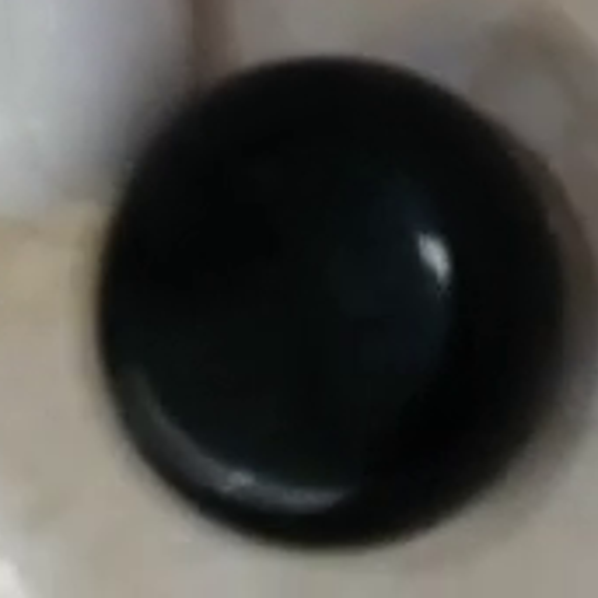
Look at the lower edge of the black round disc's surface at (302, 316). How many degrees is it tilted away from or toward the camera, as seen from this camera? 0°
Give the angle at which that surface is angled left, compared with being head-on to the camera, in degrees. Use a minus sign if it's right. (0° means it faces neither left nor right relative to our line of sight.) 25
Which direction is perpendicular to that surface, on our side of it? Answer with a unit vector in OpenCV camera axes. x=-0.43, y=-0.01, z=-0.90
